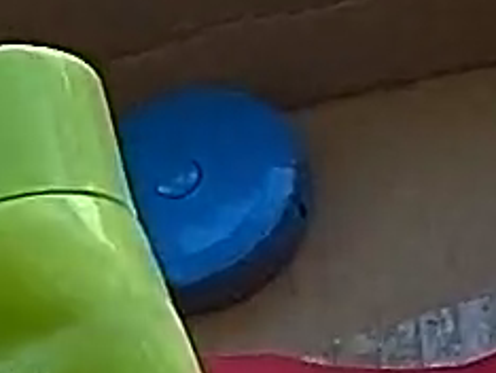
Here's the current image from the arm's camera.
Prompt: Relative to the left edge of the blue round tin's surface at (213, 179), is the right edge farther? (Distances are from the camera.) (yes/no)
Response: No.

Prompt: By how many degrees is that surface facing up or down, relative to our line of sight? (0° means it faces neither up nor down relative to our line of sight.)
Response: 35 degrees up.

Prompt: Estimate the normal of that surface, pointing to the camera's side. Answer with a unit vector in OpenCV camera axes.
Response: x=-0.28, y=-0.55, z=-0.79

